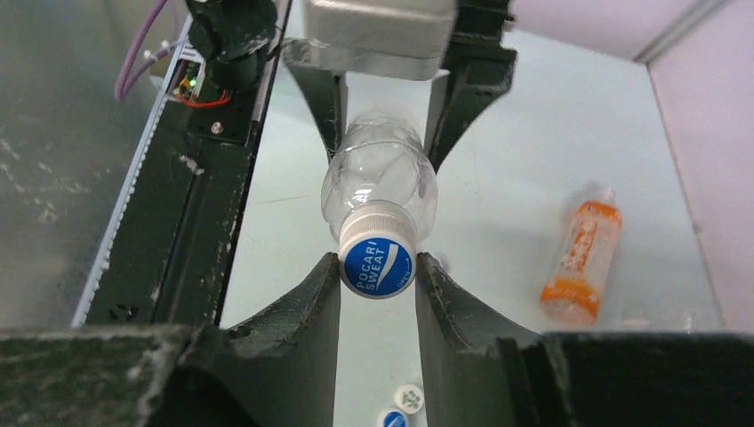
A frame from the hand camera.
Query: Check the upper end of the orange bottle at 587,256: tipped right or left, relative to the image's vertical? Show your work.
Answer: Ends: upper 609,188; lower 564,322
Result: right
